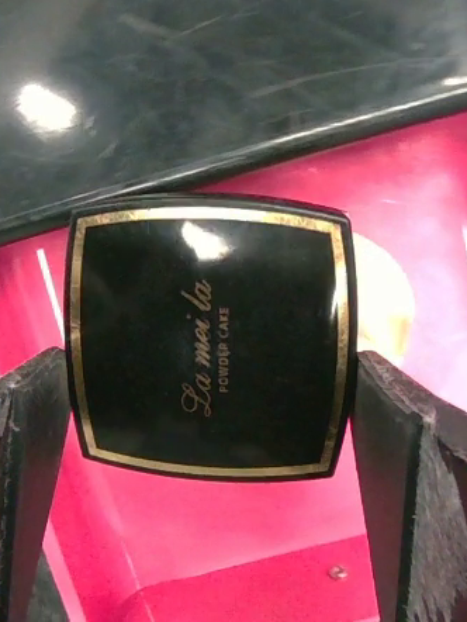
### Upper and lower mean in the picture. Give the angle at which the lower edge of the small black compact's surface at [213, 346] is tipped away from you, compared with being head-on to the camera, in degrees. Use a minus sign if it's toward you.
13

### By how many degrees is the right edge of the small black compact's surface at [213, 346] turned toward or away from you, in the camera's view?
6° toward

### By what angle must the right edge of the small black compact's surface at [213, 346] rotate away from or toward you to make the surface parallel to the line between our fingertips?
Turn it 4° away from me

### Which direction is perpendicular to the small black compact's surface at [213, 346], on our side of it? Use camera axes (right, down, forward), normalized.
[-0.07, 0.17, -0.98]

